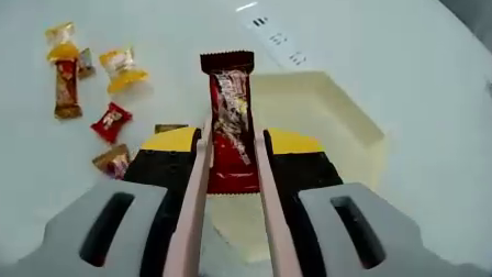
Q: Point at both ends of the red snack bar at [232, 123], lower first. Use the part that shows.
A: [235, 194] and [229, 51]
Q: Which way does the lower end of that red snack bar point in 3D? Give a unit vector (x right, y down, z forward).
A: [0.07, 0.95, -0.29]
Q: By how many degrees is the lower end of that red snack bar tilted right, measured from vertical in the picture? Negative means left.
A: 2
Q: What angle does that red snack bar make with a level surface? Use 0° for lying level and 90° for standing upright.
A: 0 degrees
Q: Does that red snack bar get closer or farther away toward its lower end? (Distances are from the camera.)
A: Closer
